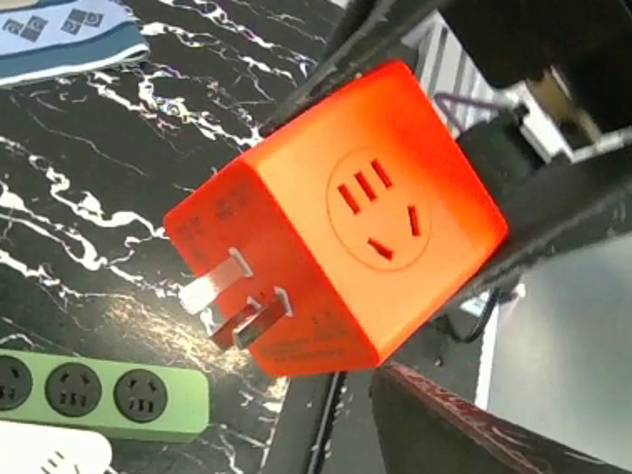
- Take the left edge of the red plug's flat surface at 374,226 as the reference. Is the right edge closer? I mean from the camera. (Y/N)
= N
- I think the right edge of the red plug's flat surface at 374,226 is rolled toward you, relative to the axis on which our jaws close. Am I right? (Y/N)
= N
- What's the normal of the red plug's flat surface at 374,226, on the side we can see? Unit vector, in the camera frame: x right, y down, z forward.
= [0.53, -0.23, -0.82]
